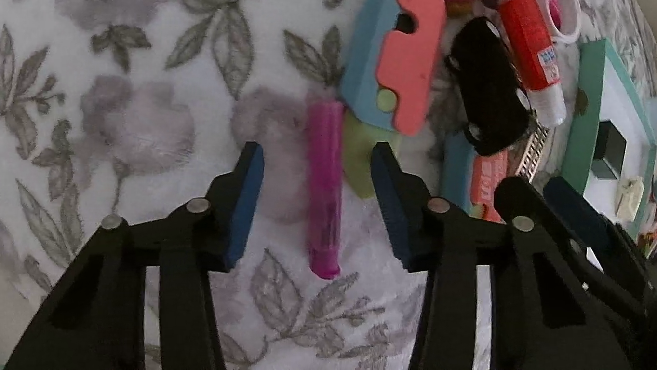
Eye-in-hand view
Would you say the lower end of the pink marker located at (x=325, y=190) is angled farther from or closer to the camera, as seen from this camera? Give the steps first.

Ends: lower (x=323, y=279); upper (x=325, y=100)
Axis, upper to lower (right, down, forward): (-0.01, 0.96, 0.26)
Result: farther from the camera

